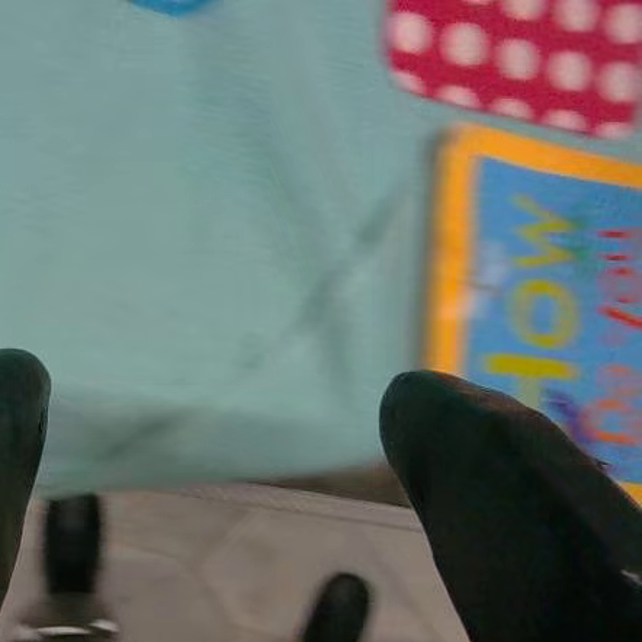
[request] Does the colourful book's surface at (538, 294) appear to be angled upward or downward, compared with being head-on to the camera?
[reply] upward
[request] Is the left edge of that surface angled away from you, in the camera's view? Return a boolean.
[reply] false
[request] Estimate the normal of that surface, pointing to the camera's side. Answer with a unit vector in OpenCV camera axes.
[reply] (0.37, -0.16, -0.91)
